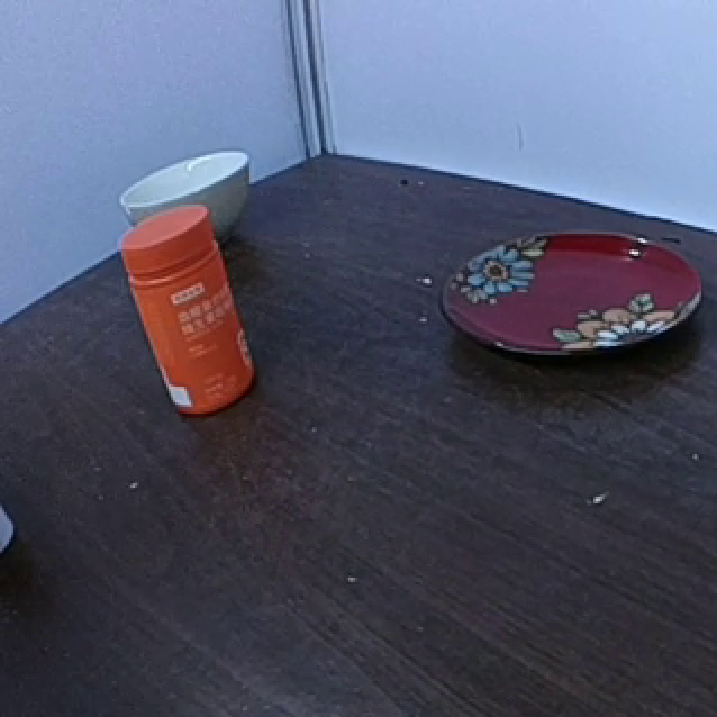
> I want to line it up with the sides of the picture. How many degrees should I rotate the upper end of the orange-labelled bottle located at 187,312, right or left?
turn it 18° right
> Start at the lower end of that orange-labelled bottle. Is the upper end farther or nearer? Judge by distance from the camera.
nearer
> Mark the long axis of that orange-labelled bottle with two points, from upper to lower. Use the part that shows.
158,213 and 220,409
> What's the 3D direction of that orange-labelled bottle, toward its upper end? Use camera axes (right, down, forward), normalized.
(-0.21, -0.84, -0.51)
